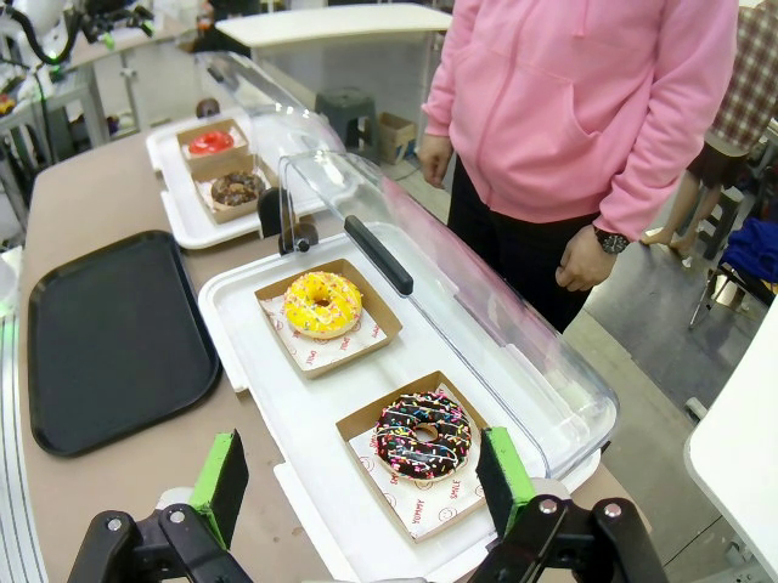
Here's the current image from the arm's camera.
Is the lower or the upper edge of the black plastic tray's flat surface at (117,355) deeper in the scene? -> upper
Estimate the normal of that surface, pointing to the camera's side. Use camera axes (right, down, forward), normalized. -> (0.05, -0.69, -0.72)
